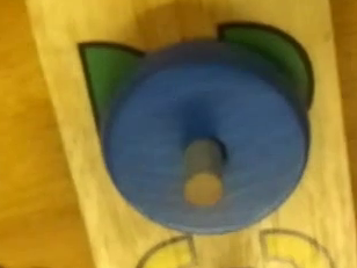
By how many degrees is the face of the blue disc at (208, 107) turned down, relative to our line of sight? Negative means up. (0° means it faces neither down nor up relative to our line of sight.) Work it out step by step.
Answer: Normal (right, down, forward): [-0.01, 0.46, -0.89]
Result: 26
